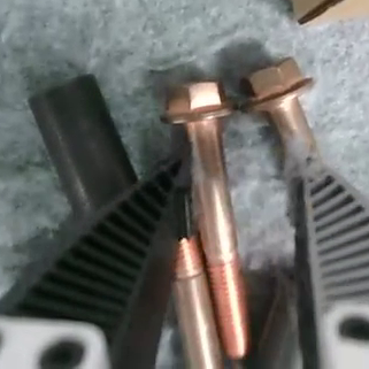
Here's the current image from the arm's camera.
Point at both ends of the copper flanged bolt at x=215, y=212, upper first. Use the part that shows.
x=196, y=83 and x=237, y=358

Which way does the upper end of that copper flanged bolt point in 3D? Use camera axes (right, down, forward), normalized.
(-0.16, -0.96, -0.22)

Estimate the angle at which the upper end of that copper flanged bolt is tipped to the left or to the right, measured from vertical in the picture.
9° left.

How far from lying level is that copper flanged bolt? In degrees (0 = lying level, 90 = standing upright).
5°.

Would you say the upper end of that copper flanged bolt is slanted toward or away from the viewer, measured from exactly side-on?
Toward.

